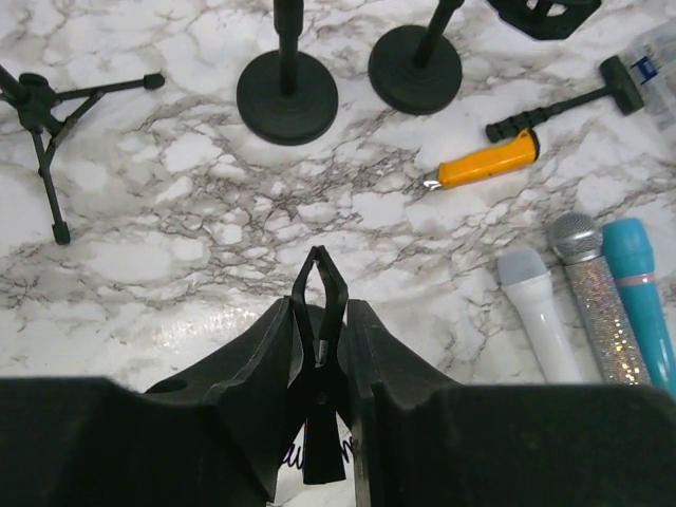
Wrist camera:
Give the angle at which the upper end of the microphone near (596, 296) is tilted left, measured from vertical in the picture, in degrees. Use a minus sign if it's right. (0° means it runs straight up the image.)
19

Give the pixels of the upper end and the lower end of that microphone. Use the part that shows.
(567, 213) and (627, 386)

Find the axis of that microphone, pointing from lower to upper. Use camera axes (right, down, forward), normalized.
(-0.32, -0.95, 0.04)

